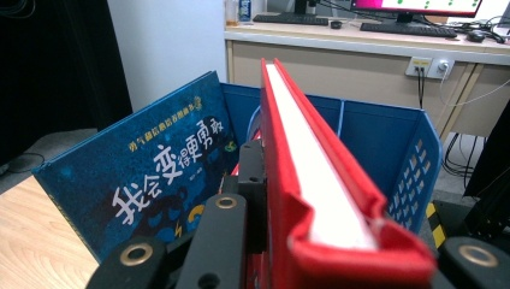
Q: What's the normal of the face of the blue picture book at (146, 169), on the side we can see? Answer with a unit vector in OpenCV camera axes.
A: [0.89, 0.02, -0.45]
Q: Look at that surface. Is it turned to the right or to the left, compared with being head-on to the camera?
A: Right.
